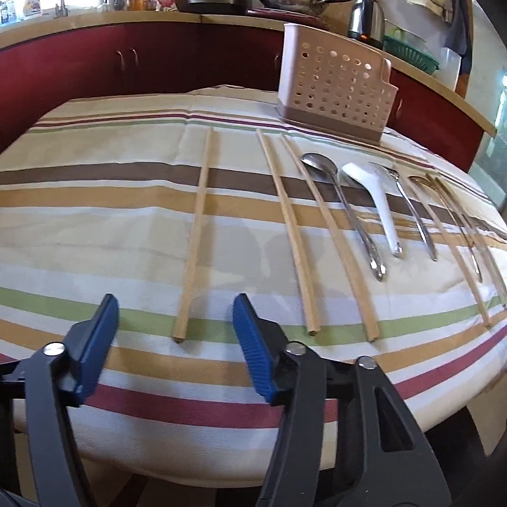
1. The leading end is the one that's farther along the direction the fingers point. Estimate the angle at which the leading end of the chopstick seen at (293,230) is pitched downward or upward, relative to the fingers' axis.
32° up.
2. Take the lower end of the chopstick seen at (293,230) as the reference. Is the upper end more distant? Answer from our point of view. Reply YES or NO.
YES
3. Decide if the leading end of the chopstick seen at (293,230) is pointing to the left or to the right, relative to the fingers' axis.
Right.
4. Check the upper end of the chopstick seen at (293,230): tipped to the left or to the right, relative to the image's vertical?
Left.
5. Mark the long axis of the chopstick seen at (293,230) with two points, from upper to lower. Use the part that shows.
(259,128) and (314,335)
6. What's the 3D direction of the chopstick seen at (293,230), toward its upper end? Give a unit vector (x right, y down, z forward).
x=-0.08, y=-0.78, z=0.62
